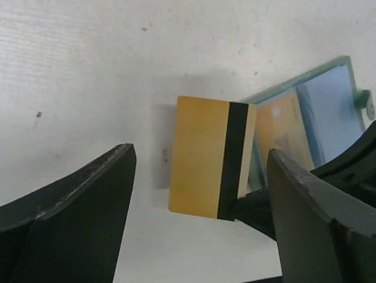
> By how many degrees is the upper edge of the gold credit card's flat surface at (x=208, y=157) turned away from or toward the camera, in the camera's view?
17° toward the camera.
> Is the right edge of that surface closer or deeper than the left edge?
Closer.
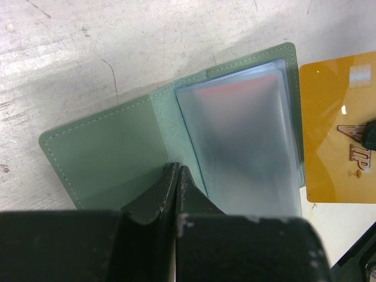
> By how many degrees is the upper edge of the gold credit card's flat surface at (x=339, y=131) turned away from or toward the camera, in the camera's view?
21° toward the camera.
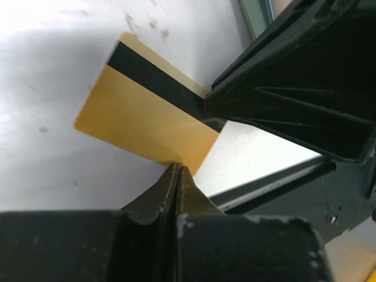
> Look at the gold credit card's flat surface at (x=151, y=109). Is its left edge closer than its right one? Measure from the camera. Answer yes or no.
Yes.
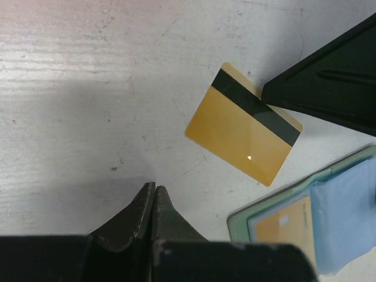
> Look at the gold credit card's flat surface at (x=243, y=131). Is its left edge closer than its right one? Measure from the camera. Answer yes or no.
Yes.
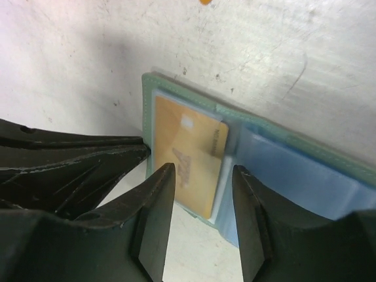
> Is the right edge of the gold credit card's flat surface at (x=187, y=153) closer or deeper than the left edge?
Closer.
